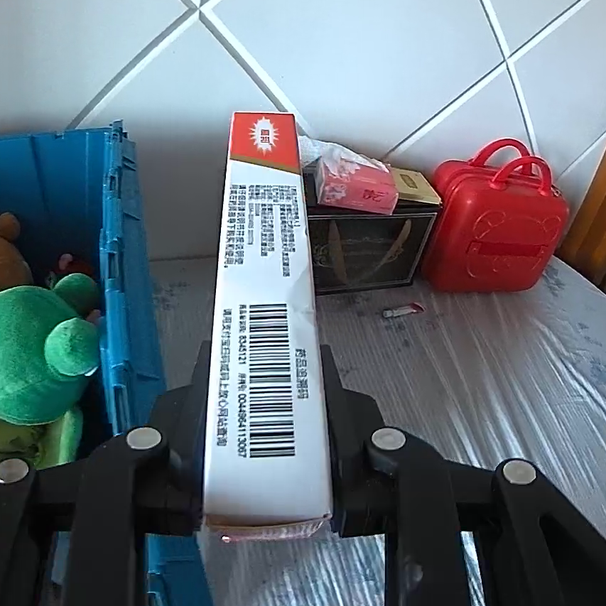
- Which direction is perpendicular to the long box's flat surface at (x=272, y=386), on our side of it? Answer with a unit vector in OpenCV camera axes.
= x=0.06, y=-0.60, z=-0.80
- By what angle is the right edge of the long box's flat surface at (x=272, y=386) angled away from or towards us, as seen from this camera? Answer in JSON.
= {"direction": "none", "degrees": 0}
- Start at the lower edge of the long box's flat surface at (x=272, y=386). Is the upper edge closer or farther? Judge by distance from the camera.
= Farther
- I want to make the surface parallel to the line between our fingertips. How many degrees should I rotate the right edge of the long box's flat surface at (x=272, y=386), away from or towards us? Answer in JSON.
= {"turn": "away", "degrees": 2}
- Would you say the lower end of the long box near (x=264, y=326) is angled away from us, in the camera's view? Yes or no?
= No
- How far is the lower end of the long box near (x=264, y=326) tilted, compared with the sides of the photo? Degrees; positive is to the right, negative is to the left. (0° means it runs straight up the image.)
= 0
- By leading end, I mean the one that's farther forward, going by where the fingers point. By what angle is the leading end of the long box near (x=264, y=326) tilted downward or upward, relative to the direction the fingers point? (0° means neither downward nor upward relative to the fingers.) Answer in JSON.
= {"direction": "up", "degrees": 31}
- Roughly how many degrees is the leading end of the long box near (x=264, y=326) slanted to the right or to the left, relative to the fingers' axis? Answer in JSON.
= {"direction": "none", "degrees": 0}
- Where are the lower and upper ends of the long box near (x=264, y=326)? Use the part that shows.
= (x=265, y=539) and (x=262, y=112)
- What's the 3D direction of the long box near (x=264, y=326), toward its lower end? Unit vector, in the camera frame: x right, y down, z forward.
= x=0.06, y=0.80, z=-0.59
